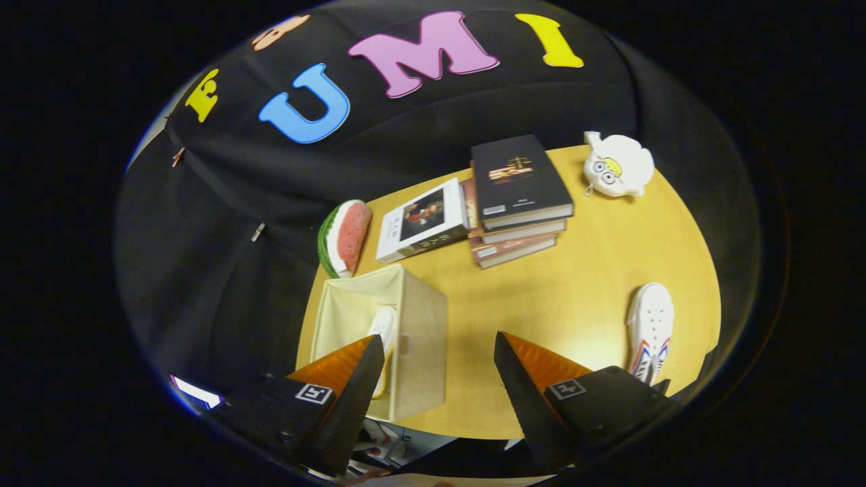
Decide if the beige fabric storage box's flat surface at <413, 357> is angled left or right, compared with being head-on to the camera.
Right
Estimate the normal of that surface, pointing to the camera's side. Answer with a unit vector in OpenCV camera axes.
[0.91, -0.20, -0.37]
